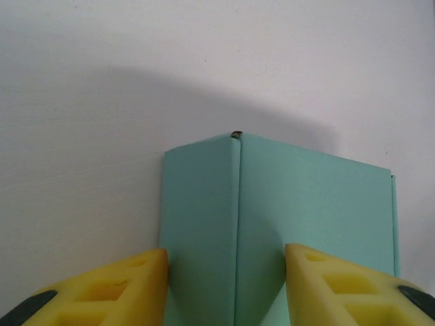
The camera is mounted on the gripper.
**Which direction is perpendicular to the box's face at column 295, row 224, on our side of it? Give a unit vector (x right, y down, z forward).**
[0.58, -0.11, -0.81]

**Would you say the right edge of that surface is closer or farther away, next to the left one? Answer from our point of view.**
farther away

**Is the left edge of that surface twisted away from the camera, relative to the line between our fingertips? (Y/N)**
N

